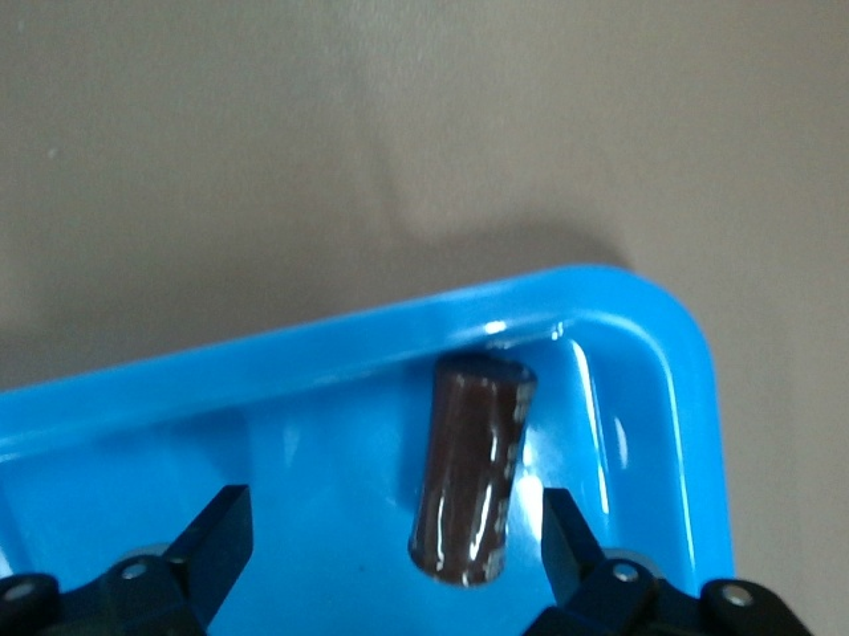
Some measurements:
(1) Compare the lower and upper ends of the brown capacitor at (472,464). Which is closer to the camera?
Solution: Upper.
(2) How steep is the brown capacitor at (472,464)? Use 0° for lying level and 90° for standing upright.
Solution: 2 deg.
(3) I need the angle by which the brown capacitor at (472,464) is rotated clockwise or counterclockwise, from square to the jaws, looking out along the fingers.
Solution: CW by 8 deg.
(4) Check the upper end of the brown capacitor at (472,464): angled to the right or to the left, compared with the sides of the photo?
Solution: Right.
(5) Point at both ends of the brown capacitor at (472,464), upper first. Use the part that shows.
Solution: (489,353) and (453,586)
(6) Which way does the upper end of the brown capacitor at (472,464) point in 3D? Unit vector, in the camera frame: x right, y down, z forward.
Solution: (0.12, -0.97, -0.21)
